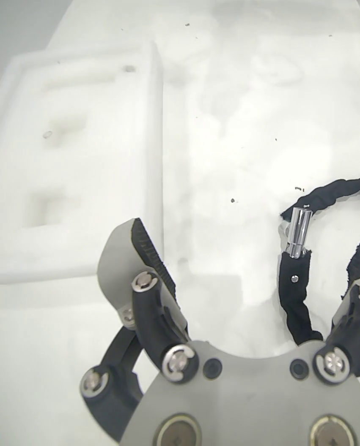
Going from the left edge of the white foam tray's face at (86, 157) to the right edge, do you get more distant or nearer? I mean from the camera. Nearer
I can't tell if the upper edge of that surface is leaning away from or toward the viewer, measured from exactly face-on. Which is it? Away
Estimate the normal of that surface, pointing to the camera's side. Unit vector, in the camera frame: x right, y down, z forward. (-0.33, -0.30, -0.89)
